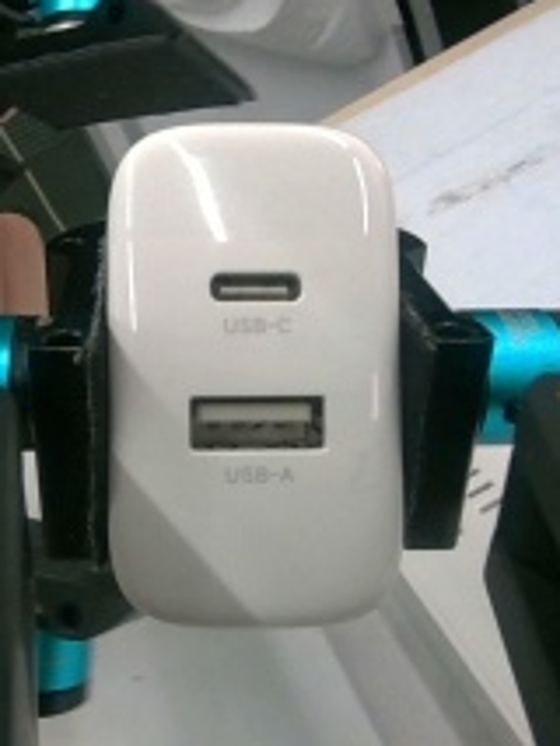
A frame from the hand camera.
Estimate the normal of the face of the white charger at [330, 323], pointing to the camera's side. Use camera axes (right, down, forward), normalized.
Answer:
(0.12, -0.01, -0.99)
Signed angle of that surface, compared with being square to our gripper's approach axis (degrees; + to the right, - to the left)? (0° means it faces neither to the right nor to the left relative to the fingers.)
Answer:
-2
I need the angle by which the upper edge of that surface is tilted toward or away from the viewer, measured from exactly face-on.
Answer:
Away by 4°
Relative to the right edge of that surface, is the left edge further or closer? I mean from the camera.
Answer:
Closer
